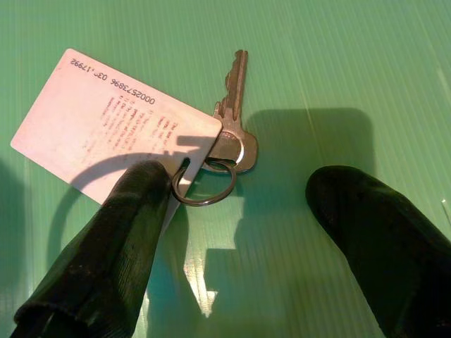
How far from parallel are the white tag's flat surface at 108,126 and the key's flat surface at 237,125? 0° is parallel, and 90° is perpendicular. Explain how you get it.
Normal (right, down, forward): [-0.13, -0.24, -0.96]
Other normal: [0.01, -0.31, -0.95]
Result: 9 degrees.
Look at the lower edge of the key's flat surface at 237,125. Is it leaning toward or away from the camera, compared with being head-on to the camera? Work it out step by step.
Normal (right, down, forward): [0.01, -0.31, -0.95]
Result: Toward.
